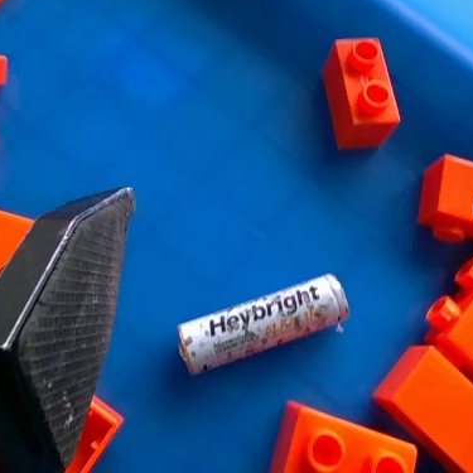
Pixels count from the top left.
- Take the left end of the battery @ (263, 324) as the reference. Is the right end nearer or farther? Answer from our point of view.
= farther
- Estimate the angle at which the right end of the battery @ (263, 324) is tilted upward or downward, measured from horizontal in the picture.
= 20 degrees upward
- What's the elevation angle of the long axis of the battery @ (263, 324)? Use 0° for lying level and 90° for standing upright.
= 0 degrees
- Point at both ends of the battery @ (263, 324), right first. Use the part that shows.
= (345, 294) and (180, 354)
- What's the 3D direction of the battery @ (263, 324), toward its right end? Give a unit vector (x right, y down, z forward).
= (0.94, -0.31, 0.15)
